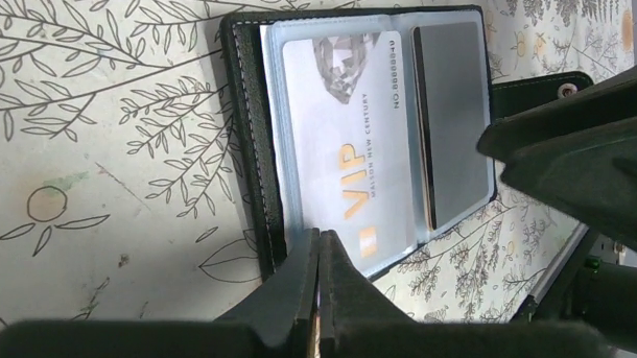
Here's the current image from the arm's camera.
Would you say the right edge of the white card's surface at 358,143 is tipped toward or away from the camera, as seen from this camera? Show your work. Normal (right, down, forward): (0.66, 0.09, -0.75)
Result: Away
